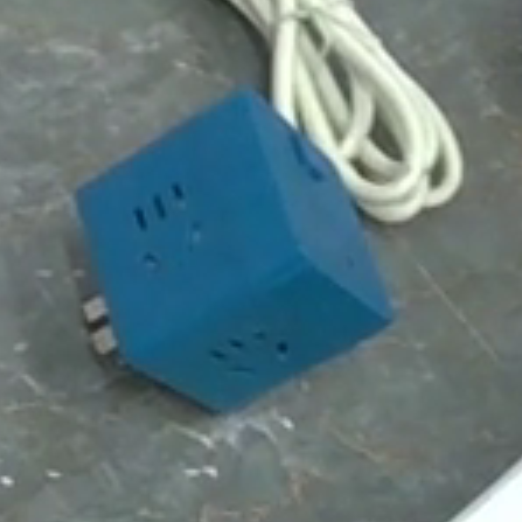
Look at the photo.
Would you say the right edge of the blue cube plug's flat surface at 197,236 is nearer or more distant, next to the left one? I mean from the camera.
nearer
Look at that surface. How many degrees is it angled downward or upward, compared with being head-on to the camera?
up by 22°
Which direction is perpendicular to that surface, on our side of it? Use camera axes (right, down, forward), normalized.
x=-0.48, y=-0.30, z=-0.82
